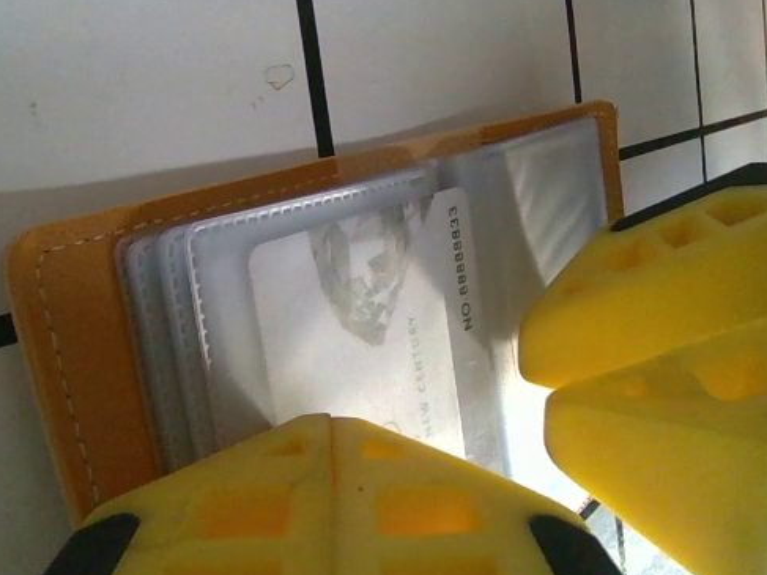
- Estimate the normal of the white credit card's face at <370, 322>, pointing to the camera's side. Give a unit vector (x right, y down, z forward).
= (0.72, 0.07, -0.69)
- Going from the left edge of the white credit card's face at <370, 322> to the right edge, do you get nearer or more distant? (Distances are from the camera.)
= More distant
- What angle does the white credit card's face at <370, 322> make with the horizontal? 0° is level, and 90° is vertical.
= 1 degree
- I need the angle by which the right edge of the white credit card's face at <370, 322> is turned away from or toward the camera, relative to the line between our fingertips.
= 40 degrees away
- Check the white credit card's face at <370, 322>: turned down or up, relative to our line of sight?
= Down
